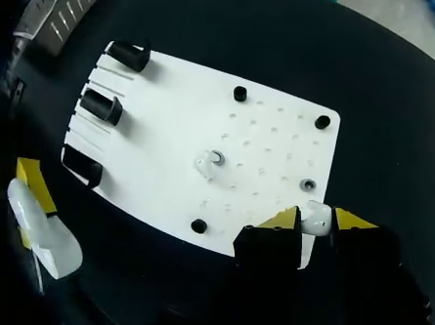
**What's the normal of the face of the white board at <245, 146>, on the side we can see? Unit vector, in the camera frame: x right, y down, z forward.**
(-0.13, -0.10, -0.99)

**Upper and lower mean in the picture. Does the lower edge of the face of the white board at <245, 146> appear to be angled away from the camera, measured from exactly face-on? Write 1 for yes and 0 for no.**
0

